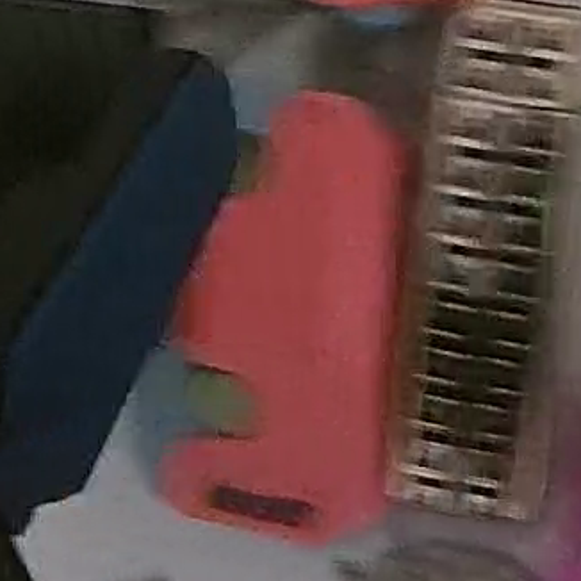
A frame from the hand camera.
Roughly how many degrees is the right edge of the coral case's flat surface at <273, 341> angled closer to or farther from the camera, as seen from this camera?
closer by 24 degrees
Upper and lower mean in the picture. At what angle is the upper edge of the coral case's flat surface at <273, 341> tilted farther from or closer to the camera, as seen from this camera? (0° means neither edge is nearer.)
closer by 6 degrees
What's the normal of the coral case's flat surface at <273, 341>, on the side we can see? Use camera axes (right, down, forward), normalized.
[-0.39, 0.06, -0.92]
